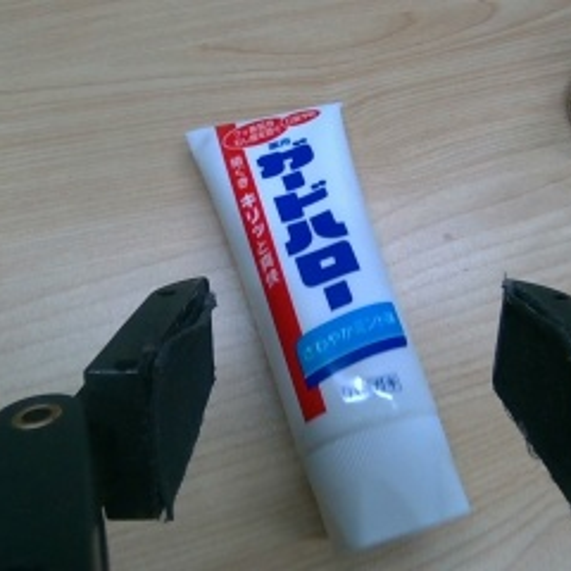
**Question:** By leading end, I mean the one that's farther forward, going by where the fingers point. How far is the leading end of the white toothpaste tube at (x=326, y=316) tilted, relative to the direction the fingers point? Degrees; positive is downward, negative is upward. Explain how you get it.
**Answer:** Ends: upper (x=258, y=107); lower (x=399, y=536)
Axis, lower to upper (right, down, forward): x=-0.24, y=-0.83, z=0.51
Fingers: x=0.04, y=-0.30, z=0.95
Result: -42

